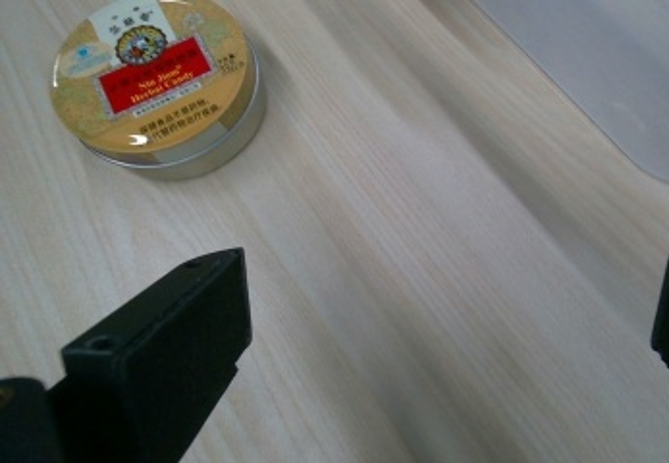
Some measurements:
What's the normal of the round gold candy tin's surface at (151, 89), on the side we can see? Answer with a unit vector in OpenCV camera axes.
x=-0.16, y=-0.31, z=-0.94
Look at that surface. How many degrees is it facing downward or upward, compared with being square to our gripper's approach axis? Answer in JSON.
{"direction": "up", "degrees": 36}
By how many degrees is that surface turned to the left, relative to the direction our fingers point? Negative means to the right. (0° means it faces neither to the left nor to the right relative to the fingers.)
0
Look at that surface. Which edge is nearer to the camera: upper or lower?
the lower edge
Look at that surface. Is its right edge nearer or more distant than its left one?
nearer
